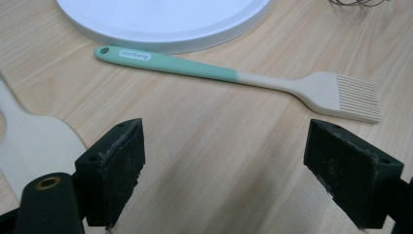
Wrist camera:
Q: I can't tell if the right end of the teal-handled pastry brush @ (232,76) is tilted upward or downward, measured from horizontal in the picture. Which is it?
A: Downward.
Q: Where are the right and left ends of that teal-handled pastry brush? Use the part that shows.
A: (386,104) and (93,51)
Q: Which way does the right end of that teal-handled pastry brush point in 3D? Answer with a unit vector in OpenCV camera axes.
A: x=0.98, y=0.20, z=-0.09
